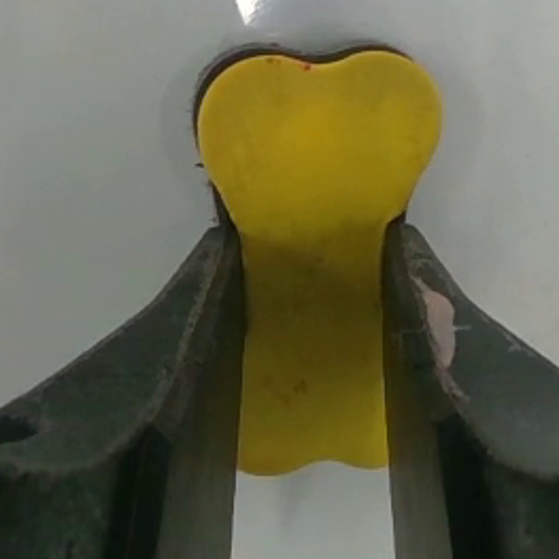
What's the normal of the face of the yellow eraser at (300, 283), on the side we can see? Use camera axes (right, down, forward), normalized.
x=0.02, y=0.34, z=-0.94

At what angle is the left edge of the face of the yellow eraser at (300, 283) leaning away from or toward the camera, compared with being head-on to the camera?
Toward by 3 degrees

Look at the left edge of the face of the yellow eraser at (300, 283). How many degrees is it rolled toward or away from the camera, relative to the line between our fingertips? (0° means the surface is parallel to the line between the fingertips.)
Toward by 4 degrees

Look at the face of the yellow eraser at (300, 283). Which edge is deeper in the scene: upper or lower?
Lower

